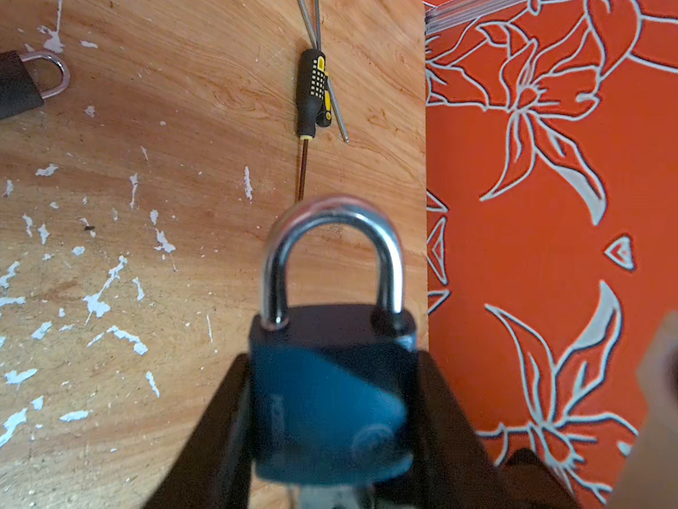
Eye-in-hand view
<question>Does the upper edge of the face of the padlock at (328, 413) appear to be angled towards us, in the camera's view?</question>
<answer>Yes.</answer>
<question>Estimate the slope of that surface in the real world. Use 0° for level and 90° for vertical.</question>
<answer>50 degrees.</answer>
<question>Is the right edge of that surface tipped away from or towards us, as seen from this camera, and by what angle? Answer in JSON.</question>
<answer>{"direction": "away", "degrees": 3}</answer>
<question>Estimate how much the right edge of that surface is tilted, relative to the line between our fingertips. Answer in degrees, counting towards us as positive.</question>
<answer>-2</answer>
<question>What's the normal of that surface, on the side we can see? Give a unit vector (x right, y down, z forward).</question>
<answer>(0.07, 0.29, -0.96)</answer>
